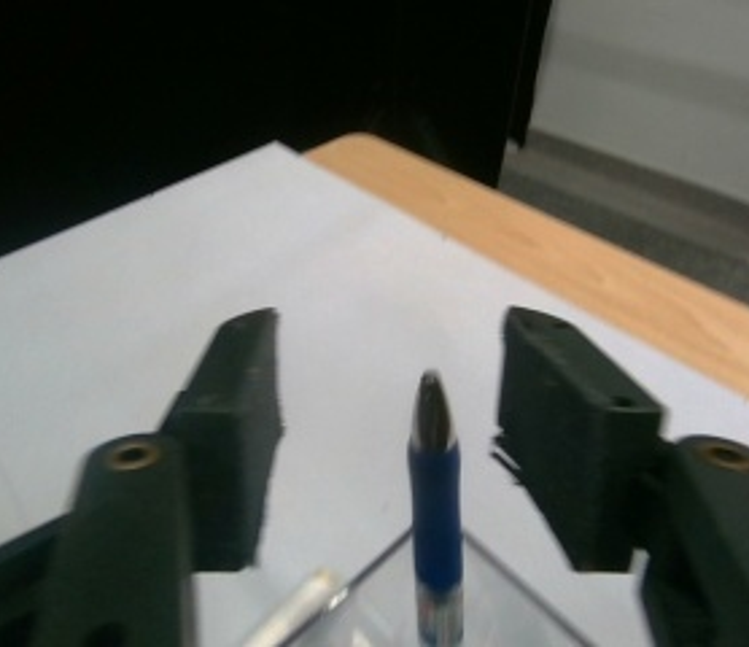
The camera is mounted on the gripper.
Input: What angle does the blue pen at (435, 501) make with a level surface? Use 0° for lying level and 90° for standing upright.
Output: 66 degrees.
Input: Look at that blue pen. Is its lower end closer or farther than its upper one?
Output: Farther.
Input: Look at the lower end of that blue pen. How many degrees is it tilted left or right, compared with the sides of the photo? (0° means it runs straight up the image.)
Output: 3 degrees right.
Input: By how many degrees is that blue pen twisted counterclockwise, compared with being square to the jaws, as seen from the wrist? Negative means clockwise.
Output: 6
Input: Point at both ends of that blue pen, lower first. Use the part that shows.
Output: (443, 645) and (428, 373)
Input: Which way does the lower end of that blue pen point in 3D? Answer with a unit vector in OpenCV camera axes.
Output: [0.08, 0.94, 0.33]
